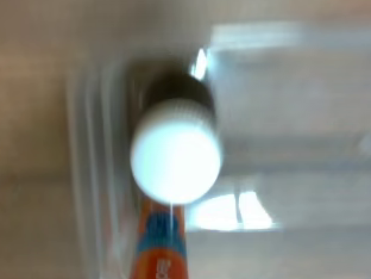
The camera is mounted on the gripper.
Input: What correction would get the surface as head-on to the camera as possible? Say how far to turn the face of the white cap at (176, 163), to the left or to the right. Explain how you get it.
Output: Normal (right, down, forward): [-0.06, 0.31, -0.95]
Result: Turn it right by 5°
